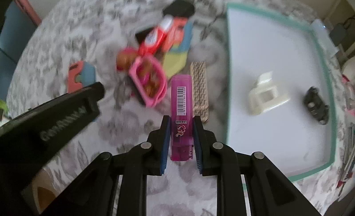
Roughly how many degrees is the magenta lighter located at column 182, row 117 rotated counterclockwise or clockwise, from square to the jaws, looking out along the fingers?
1° counterclockwise
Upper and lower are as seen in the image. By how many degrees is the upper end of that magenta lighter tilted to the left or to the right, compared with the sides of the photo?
1° to the left
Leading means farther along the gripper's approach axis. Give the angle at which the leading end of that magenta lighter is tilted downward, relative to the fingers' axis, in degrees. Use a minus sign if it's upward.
-64
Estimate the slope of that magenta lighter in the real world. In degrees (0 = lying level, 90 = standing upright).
11°
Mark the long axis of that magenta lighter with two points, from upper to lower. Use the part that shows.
column 181, row 74 and column 182, row 160
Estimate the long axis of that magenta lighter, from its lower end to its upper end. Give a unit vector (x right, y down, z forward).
[-0.01, -1.00, 0.02]
